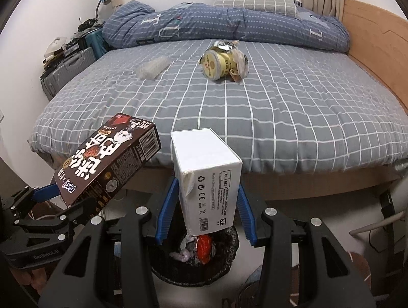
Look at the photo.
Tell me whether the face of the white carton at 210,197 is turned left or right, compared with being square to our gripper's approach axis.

right

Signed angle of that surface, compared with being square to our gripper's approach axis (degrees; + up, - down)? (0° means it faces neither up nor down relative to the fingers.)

-9

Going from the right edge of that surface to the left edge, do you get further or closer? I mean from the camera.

closer

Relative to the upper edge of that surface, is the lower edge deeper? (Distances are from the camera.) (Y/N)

Y

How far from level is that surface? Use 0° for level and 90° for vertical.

67 deg

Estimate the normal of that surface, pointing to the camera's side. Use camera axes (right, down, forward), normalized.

x=0.22, y=0.46, z=-0.86

